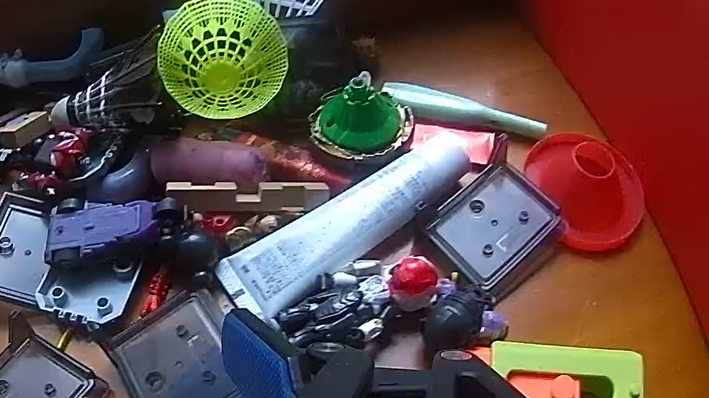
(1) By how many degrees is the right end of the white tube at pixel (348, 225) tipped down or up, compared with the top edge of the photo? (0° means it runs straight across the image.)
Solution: 33° up
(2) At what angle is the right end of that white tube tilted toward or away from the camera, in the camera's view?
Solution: 17° away
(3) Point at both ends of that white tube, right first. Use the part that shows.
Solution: (463, 147) and (229, 299)
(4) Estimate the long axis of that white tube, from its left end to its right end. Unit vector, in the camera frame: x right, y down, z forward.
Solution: [0.81, -0.50, 0.30]
